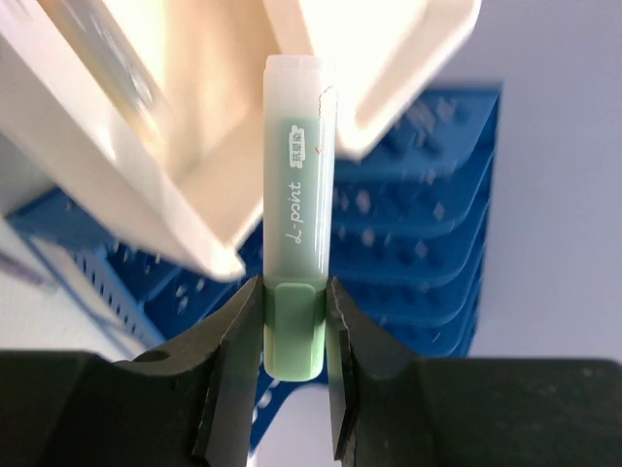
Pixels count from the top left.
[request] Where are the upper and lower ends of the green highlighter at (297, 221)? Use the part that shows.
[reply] (303, 55) and (292, 380)
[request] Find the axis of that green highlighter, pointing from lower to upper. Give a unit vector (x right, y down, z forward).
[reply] [0.04, -0.98, -0.22]
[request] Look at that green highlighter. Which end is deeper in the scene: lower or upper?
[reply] Lower.
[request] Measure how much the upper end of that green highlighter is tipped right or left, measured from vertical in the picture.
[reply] 2 degrees right.
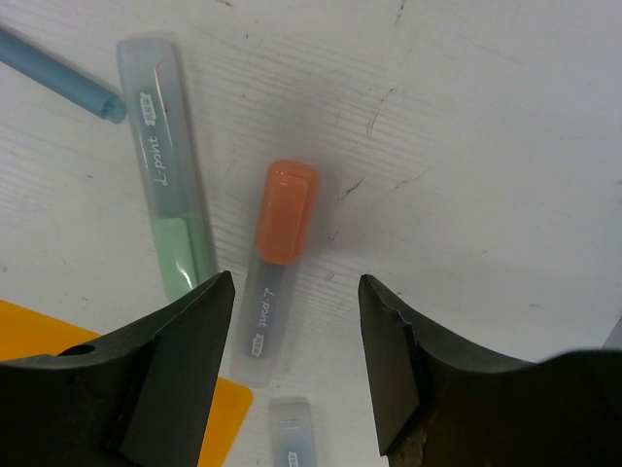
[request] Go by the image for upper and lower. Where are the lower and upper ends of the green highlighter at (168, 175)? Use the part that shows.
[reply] (189, 297) and (145, 38)
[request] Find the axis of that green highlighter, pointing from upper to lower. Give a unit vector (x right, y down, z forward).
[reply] [0.08, 0.97, 0.24]
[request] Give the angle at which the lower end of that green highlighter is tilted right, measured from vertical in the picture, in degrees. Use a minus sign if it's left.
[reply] 10
